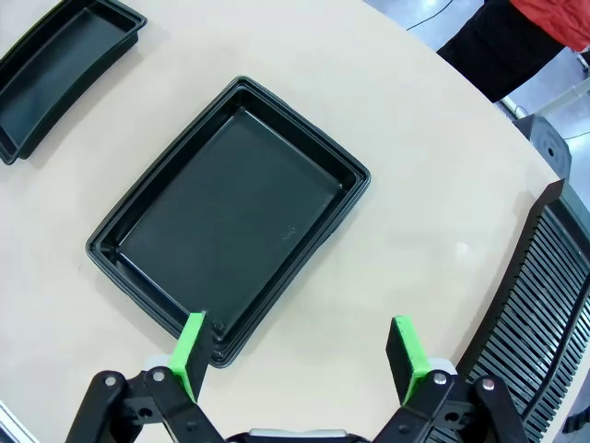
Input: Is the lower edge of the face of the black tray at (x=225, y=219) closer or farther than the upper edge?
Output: closer
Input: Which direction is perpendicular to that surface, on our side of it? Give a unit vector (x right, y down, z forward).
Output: (0.16, -0.18, -0.97)
